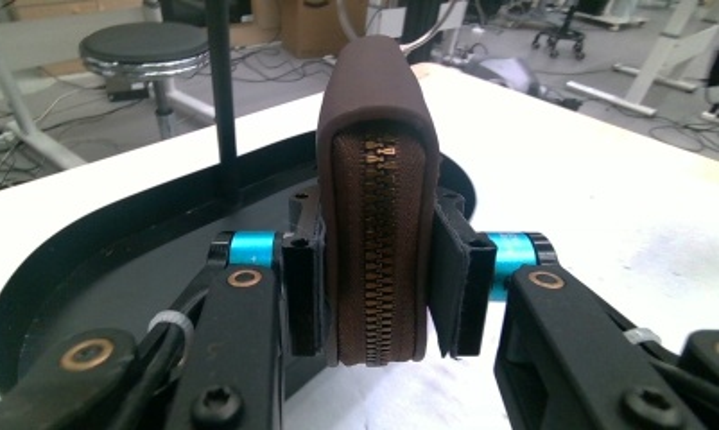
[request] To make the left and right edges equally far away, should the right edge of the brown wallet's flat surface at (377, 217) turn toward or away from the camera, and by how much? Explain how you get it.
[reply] Normal (right, down, forward): x=0.00, y=0.36, z=-0.93
Result: turn it 3 degrees toward the camera
